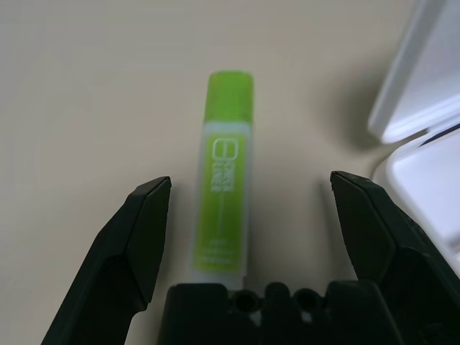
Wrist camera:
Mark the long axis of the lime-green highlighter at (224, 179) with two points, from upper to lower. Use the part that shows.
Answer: (230, 70) and (218, 289)
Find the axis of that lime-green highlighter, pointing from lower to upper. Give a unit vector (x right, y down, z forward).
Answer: (0.04, -0.91, 0.41)
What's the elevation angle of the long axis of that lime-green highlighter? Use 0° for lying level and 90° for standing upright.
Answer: 0 degrees
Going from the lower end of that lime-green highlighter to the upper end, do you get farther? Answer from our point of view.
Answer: yes
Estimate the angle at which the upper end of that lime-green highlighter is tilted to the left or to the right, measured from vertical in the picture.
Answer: right by 3 degrees
